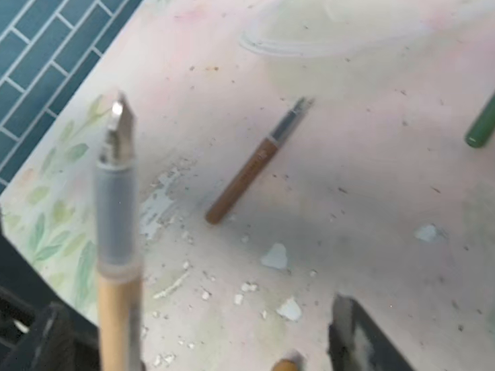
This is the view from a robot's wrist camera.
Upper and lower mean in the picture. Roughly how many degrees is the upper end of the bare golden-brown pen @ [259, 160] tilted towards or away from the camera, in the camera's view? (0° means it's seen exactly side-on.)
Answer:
away by 3°
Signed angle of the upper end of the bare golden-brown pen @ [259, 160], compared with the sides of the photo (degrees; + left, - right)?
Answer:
-39
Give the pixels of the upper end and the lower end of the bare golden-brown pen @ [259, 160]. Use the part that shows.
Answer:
[308, 98] and [208, 222]
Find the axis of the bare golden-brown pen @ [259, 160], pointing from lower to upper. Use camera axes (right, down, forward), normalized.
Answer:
(0.66, -0.75, 0.00)
